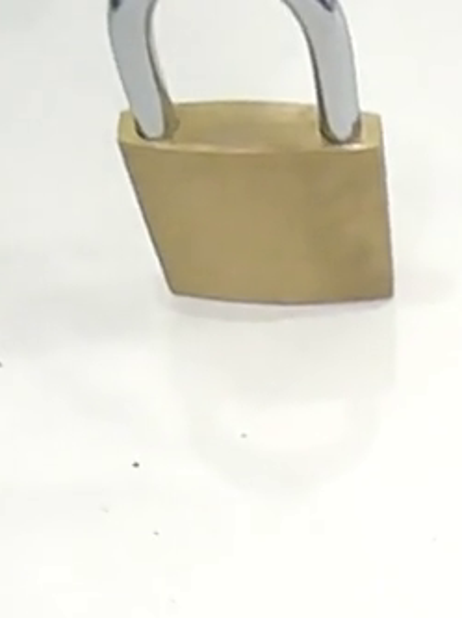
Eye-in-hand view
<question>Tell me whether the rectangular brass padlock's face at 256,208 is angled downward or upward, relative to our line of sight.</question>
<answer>down</answer>
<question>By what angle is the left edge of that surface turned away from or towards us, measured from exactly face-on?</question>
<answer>away by 7 deg</answer>
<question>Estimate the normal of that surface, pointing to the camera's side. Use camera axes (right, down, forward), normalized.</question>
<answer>(-0.11, 0.63, -0.77)</answer>
